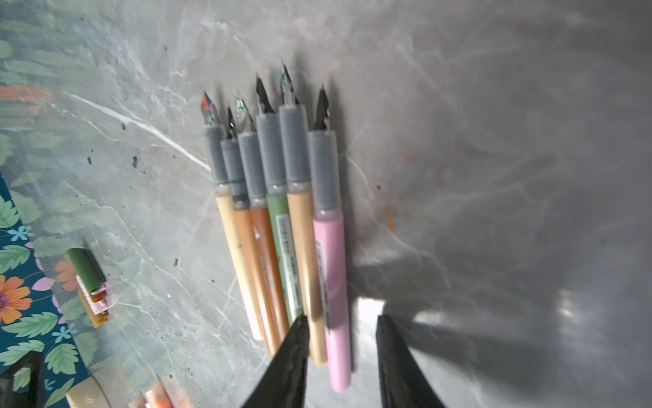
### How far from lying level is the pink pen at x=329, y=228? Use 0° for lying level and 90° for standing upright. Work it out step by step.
Ends: lower x=342, y=392; upper x=318, y=86
Axis, upper to lower (right, down, forward): x=0.08, y=0.97, z=0.24
Up: x=-0.53, y=0.26, z=-0.81
Result: 1°

